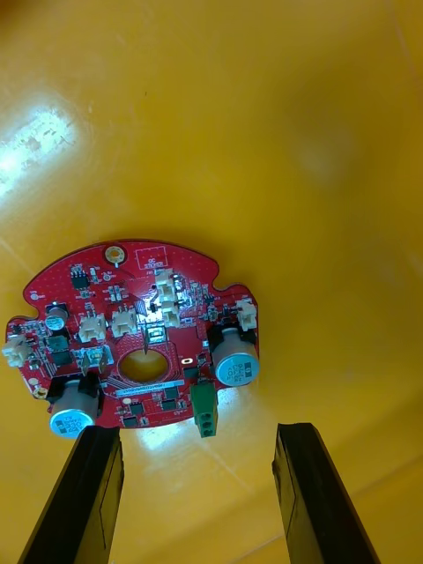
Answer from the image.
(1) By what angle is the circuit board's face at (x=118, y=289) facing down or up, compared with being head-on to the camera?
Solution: 29 degrees down
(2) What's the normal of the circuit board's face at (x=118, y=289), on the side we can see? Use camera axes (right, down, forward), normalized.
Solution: x=0.15, y=0.47, z=-0.87
